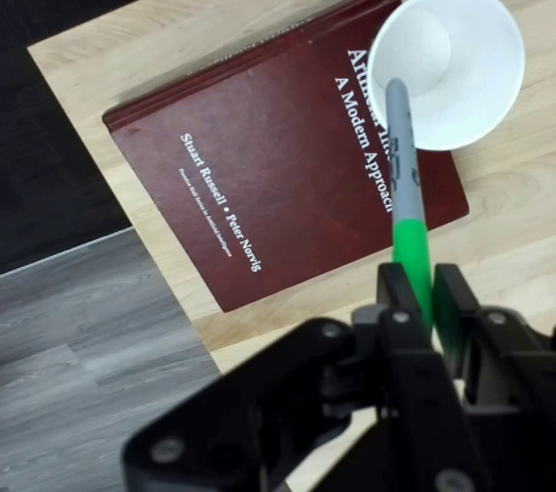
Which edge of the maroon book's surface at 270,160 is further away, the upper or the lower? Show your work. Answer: Normal (right, down, forward): [-0.03, 0.44, -0.90]
Result: The lower edge.
